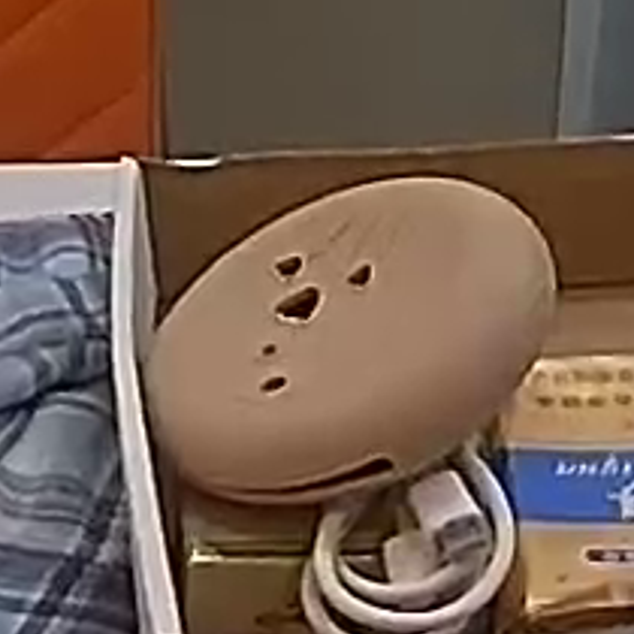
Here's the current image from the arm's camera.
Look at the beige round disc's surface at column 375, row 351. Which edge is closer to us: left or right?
The right edge.
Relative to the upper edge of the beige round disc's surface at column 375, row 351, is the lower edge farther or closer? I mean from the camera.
Closer.
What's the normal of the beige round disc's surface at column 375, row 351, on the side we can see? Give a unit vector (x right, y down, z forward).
x=-0.40, y=-0.71, z=-0.57
